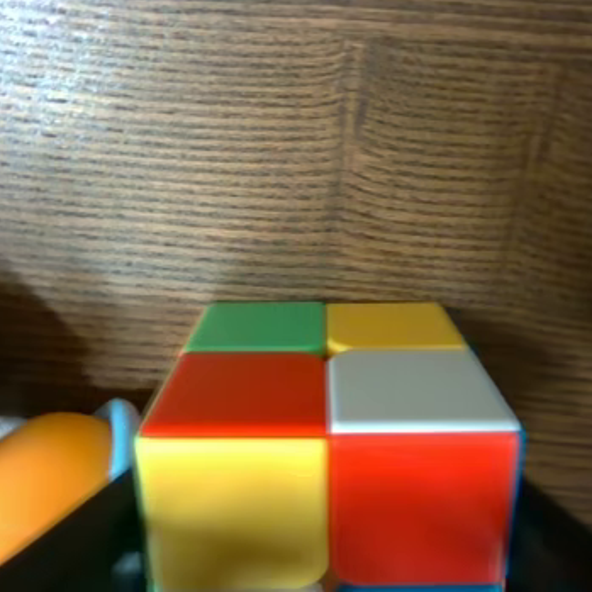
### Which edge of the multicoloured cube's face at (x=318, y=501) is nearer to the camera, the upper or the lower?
upper

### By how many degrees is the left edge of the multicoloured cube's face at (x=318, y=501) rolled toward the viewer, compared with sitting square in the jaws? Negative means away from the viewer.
1

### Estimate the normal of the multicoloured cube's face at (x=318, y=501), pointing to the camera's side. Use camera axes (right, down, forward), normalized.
(-0.04, 0.29, -0.96)

